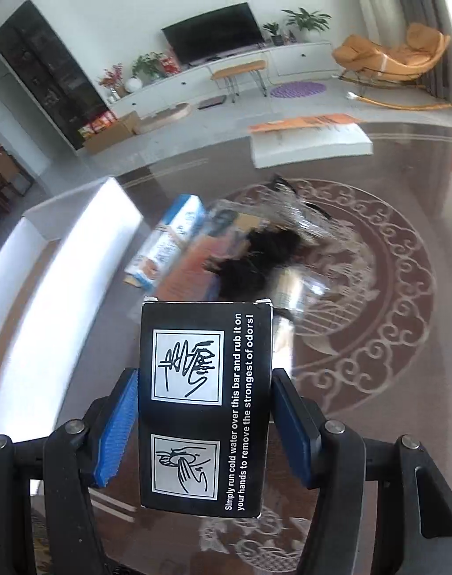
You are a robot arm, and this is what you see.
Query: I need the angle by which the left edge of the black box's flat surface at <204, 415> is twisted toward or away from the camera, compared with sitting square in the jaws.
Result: away by 11 degrees
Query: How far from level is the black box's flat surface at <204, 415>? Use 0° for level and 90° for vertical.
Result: 22 degrees
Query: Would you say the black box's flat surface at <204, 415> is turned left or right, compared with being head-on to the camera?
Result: left
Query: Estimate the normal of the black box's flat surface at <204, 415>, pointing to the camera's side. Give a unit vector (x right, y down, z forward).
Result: [-0.11, -0.26, -0.96]
